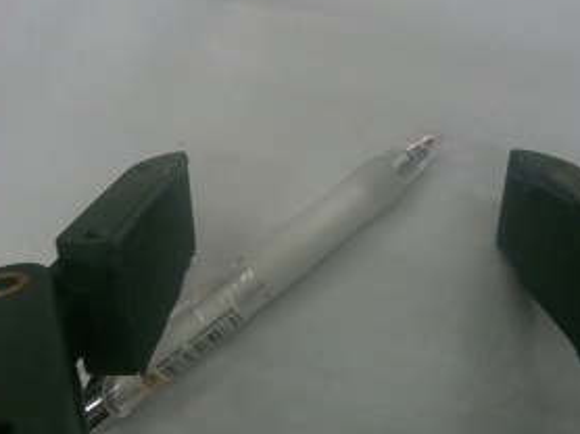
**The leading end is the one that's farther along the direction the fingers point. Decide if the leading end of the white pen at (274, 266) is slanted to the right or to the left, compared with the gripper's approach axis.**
Right.

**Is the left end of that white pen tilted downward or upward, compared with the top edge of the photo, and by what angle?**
Down by 40 degrees.

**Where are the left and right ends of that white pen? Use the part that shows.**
(87, 422) and (433, 134)

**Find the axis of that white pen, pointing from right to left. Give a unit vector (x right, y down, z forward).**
(-0.77, 0.62, -0.16)

